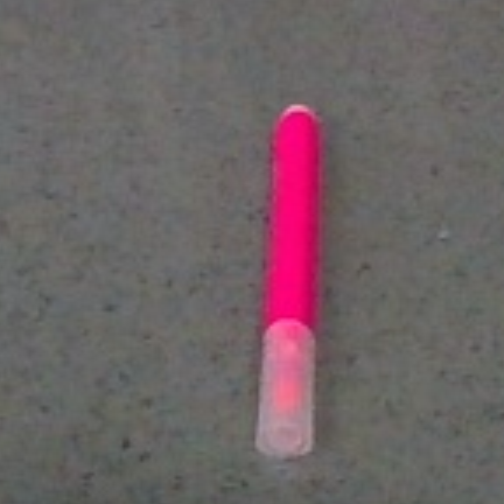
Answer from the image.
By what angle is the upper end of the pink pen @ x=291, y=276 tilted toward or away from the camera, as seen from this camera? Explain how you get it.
Ends: upper x=299, y=106; lower x=282, y=457
Axis, lower to upper (right, down, forward): [0.06, -0.76, 0.65]
Result: 40 deg away
